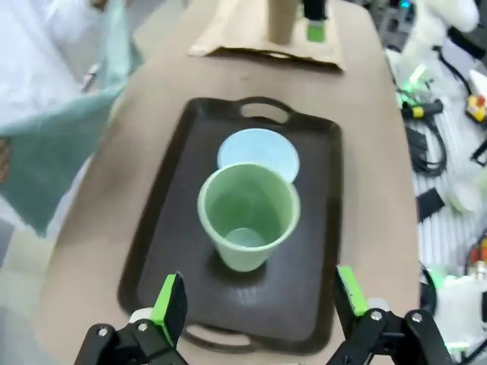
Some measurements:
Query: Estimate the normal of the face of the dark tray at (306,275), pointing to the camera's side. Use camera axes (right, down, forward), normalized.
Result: (0.04, -0.48, -0.88)
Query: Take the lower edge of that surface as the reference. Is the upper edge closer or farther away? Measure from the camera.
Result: farther away
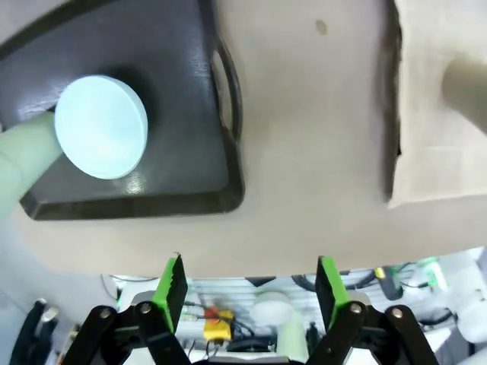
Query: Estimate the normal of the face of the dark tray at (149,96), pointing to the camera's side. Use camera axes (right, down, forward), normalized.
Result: (-0.07, 0.51, -0.86)
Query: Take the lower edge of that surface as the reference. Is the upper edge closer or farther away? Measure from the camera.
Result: closer
